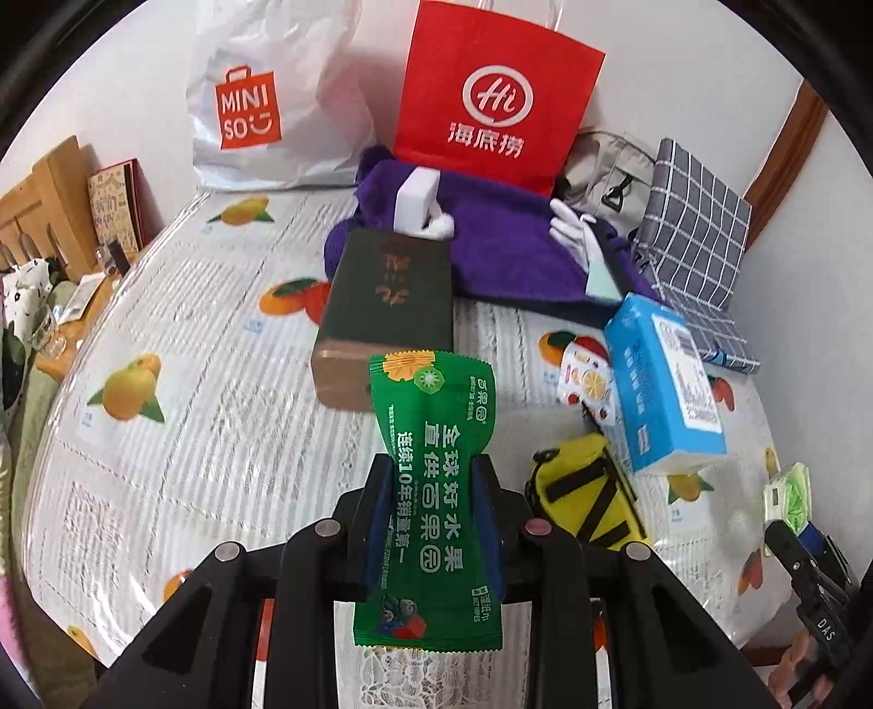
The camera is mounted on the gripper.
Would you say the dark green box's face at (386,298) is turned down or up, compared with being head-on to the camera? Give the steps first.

Normal (right, down, forward): (0.19, -0.57, -0.80)
Result: up

